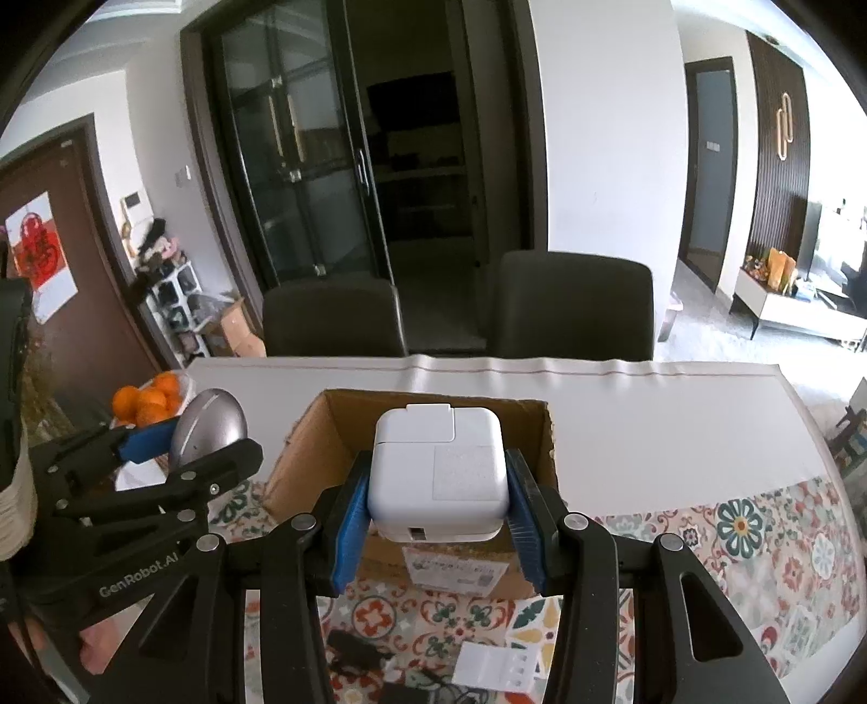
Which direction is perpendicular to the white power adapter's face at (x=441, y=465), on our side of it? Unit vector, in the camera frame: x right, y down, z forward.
(-0.01, -0.71, -0.70)
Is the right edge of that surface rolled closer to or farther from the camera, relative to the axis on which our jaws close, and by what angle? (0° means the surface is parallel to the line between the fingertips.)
0 degrees
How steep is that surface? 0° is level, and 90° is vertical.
11 degrees
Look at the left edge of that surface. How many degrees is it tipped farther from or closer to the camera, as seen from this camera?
0 degrees
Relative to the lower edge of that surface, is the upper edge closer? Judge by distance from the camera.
no
